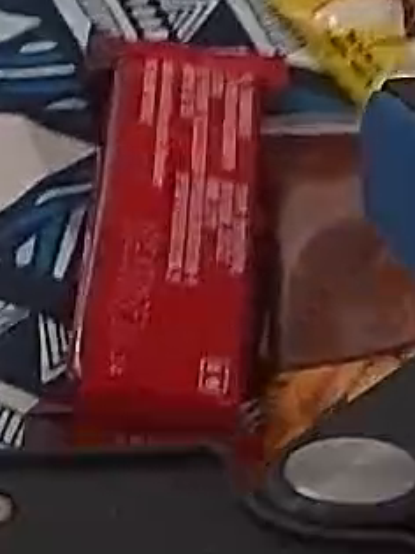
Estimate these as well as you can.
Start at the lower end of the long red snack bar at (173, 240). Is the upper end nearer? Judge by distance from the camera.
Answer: no
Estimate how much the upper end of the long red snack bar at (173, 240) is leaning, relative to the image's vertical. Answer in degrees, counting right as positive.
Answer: 5
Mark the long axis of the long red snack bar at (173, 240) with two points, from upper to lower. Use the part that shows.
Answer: (188, 45) and (156, 434)
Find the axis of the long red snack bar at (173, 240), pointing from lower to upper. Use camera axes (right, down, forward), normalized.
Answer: [0.04, -0.84, 0.54]
